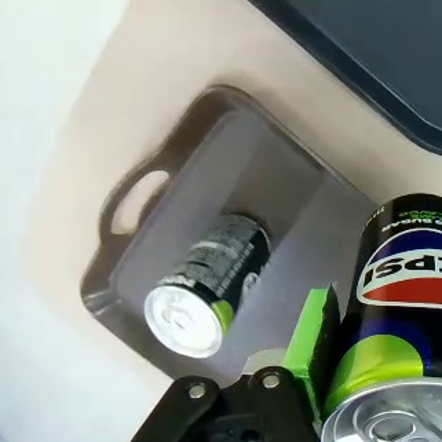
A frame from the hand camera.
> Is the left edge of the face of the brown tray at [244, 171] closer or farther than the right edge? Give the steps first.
Normal (right, down, forward): [-0.36, 0.46, -0.81]
Result: Farther.
